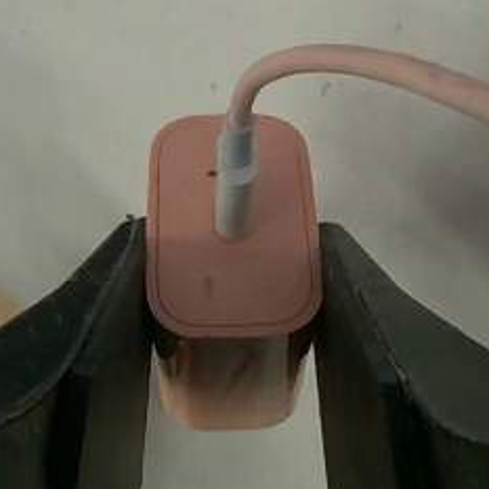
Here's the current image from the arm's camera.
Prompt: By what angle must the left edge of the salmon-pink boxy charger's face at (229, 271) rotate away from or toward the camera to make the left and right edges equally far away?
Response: 0°

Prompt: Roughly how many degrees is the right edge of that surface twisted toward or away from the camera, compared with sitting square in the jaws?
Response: Away by 1°

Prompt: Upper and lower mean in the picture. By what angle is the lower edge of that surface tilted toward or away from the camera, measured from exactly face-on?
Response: Toward by 24°

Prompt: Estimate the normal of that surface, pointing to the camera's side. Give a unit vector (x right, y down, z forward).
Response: [0.01, -0.44, -0.90]

